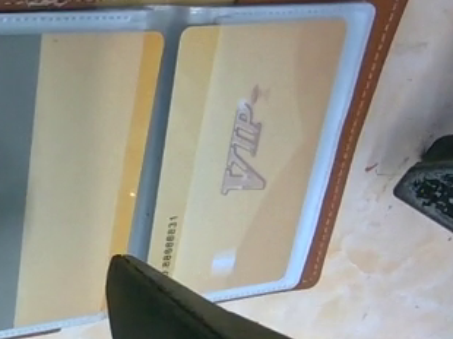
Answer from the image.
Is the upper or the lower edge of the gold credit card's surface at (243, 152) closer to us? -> the upper edge
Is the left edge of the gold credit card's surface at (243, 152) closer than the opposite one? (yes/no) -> yes
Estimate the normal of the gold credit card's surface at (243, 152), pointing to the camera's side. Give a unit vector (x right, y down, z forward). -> [0.61, 0.37, -0.70]
